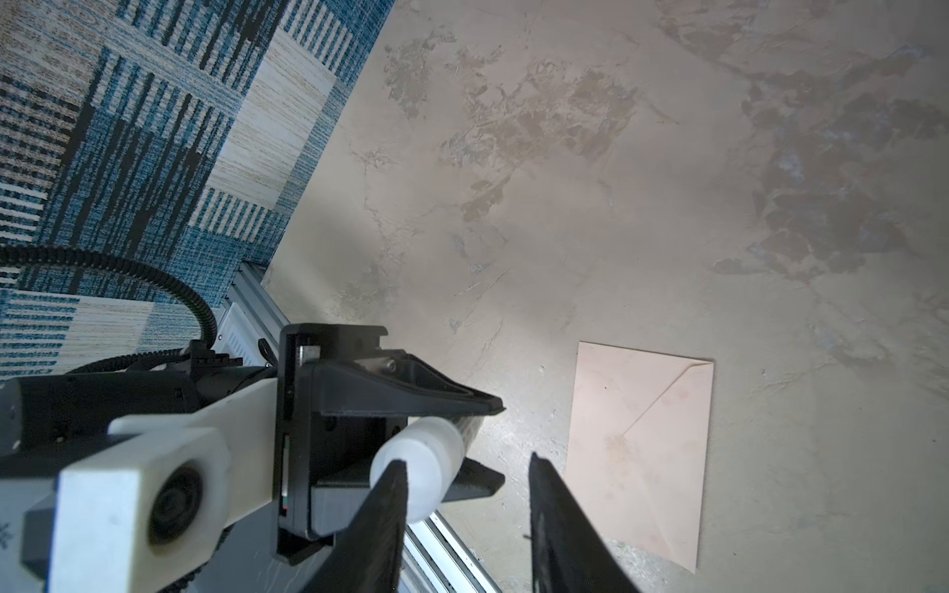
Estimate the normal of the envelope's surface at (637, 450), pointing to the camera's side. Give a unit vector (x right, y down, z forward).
x=-0.45, y=-0.11, z=-0.89
